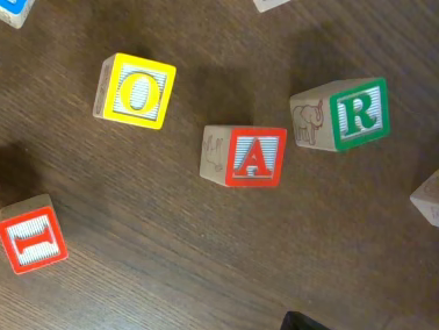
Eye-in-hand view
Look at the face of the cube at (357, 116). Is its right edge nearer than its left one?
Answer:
no
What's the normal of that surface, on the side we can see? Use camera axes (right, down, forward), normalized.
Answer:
x=0.44, y=0.13, z=-0.89
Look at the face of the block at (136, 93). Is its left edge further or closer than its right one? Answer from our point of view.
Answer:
closer
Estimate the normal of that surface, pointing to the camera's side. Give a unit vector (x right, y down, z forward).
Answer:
x=0.45, y=0.14, z=-0.88
